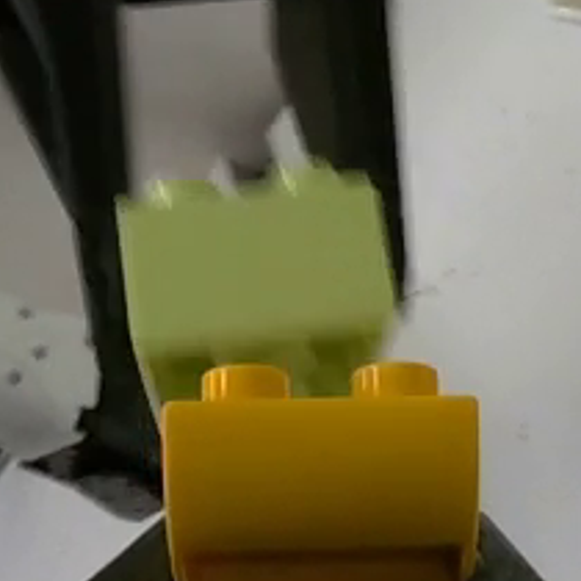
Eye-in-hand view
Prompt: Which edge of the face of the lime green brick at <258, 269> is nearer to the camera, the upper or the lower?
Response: the lower edge

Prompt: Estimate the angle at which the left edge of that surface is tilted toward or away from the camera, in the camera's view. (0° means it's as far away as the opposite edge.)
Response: 0°

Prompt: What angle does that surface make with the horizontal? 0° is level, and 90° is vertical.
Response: 57°

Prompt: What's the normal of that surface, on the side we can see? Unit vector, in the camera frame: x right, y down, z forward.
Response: [0.03, -0.37, -0.93]

